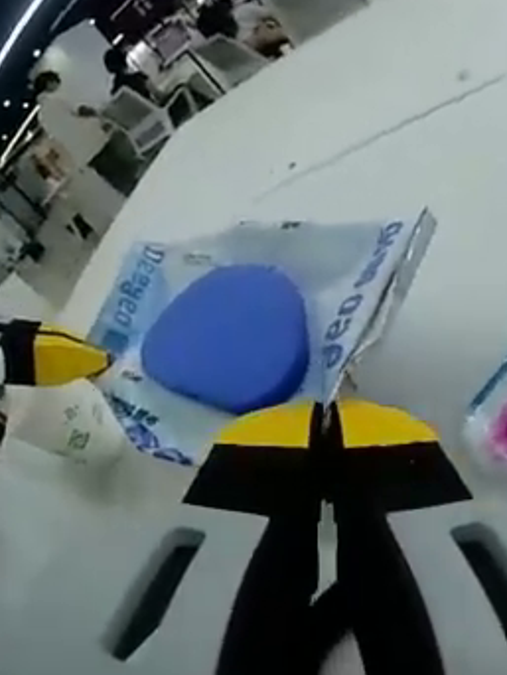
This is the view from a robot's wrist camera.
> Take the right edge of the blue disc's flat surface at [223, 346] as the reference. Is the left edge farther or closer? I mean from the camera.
Farther.
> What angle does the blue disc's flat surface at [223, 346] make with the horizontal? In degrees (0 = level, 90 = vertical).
9 deg.
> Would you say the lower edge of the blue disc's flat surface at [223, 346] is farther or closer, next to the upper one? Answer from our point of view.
Closer.
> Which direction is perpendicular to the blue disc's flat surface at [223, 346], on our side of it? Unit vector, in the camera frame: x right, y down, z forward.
[-0.63, -0.38, -0.67]
